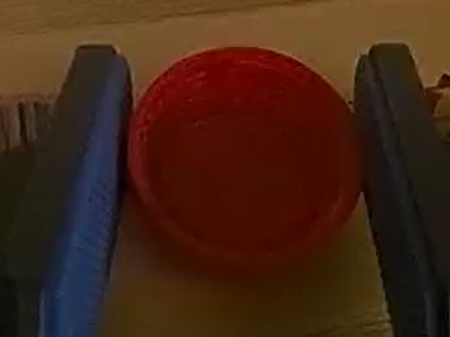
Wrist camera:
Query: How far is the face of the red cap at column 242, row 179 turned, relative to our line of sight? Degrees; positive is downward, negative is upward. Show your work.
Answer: Normal (right, down, forward): [0.04, -0.12, -0.99]
Result: -6
